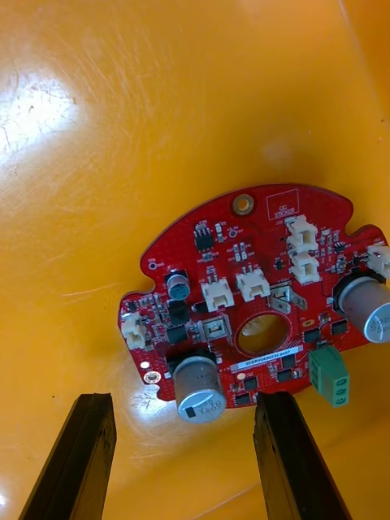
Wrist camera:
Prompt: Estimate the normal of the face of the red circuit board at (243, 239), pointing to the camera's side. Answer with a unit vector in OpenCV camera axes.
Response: [0.18, 0.47, -0.86]

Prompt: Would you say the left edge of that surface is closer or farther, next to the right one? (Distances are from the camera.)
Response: Closer.

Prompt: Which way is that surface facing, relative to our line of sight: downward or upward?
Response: Downward.

